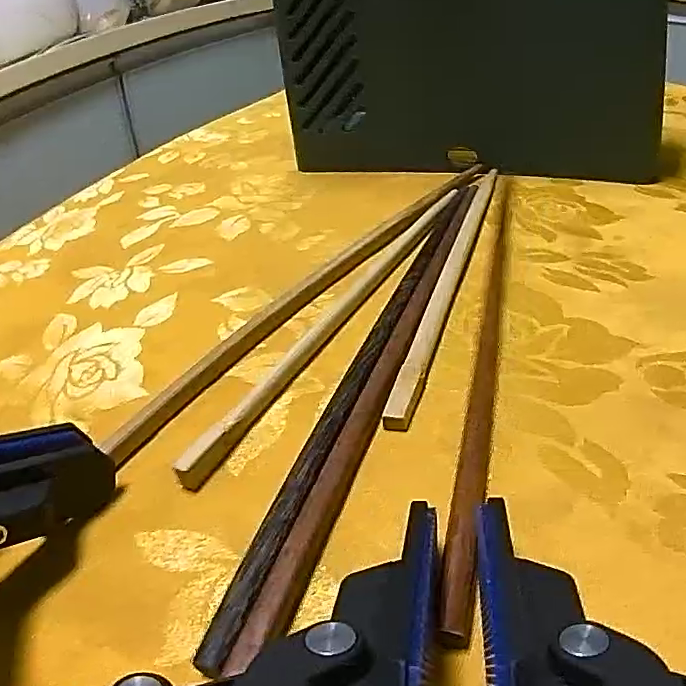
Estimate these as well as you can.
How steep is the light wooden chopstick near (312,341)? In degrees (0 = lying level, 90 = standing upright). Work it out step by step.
Ends: upper (448,201); lower (183,485)
Axis, lower to upper (right, down, forward): [0.48, -0.54, 0.69]
Up: [-0.16, -0.82, -0.55]
Result: 1°
